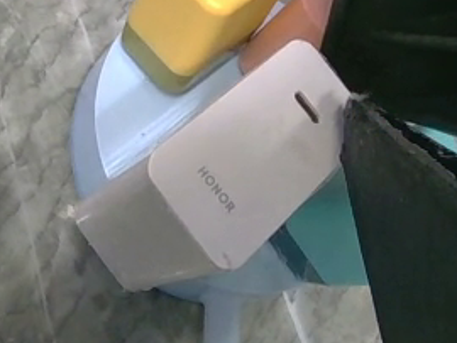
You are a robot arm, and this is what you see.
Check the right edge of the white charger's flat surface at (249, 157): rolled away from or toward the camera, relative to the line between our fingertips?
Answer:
Away
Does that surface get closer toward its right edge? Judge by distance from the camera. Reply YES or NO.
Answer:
NO
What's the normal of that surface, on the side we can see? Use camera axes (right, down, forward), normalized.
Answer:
(0.41, -0.23, -0.88)
